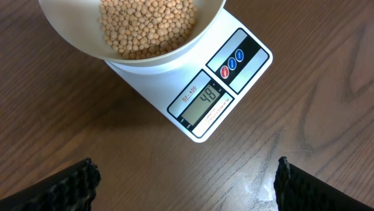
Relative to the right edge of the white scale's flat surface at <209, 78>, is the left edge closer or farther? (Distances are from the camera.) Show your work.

Normal (right, down, forward): [0.08, -0.05, -1.00]
Result: Closer

